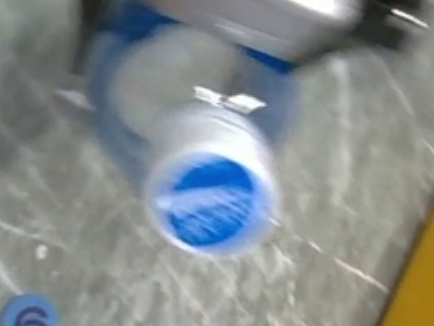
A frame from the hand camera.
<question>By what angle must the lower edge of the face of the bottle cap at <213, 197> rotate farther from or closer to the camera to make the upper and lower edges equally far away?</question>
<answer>turn it 23° closer to the camera</answer>
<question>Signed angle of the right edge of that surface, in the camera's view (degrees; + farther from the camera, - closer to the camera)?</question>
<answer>7</answer>
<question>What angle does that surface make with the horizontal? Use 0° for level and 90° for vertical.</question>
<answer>27°</answer>
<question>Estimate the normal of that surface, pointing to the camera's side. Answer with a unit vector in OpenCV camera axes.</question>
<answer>[0.11, 0.35, -0.93]</answer>
